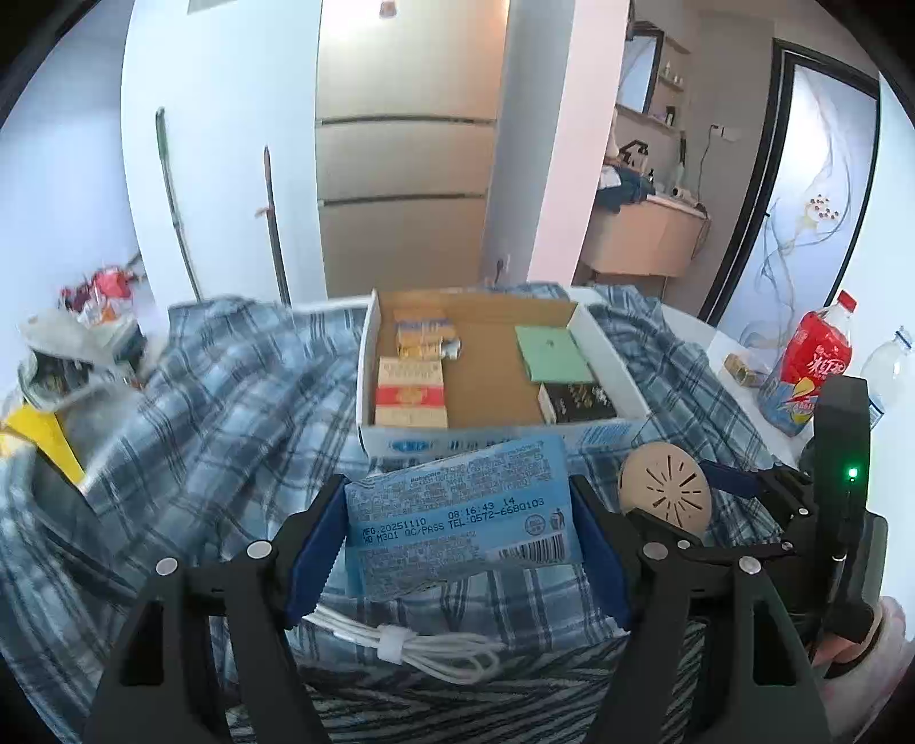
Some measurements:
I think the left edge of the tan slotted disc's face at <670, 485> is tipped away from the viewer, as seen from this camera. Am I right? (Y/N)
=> N
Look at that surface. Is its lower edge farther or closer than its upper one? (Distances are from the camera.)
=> closer
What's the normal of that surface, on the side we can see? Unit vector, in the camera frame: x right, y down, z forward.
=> [0.11, -0.64, -0.76]
